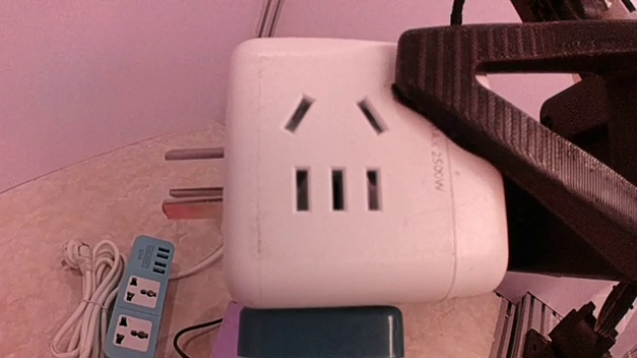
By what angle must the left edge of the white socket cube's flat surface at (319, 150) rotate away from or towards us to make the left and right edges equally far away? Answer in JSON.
{"turn": "away", "degrees": 3}
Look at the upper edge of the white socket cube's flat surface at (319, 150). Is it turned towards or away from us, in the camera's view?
Away
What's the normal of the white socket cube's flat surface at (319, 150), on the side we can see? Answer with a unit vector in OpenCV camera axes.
x=0.06, y=-0.20, z=-0.98
